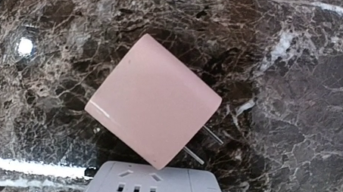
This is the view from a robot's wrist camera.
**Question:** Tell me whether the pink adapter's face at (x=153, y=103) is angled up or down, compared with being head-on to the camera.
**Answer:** down

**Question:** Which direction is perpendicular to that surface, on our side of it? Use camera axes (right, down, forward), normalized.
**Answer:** x=0.02, y=0.11, z=-0.99

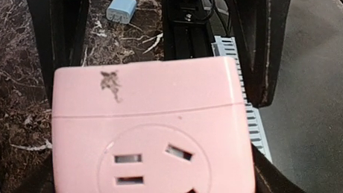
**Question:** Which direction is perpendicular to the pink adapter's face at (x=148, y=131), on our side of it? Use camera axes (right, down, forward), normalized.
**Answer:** x=0.08, y=-0.19, z=-0.98

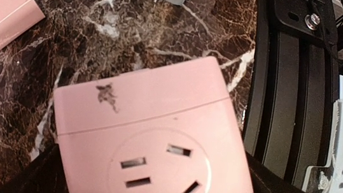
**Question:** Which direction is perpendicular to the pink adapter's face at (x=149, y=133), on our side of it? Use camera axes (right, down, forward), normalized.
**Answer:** x=0.14, y=-0.11, z=-0.98

